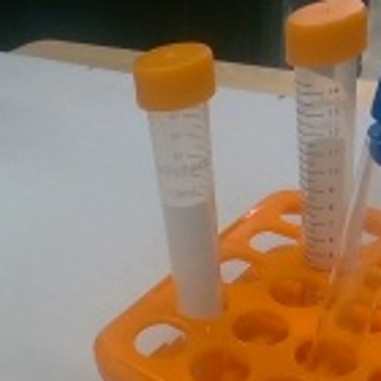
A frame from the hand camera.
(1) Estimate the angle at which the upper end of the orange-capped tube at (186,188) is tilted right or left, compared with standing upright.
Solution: Left by 4 degrees.
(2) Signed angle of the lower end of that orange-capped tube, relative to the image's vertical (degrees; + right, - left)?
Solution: 7
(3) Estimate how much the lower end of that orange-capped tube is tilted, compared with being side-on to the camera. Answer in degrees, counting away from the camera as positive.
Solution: 30
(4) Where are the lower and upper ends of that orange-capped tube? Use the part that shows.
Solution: (201,319) and (170,45)
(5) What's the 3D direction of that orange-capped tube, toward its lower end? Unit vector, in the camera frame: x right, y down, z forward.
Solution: [0.11, 0.87, 0.48]
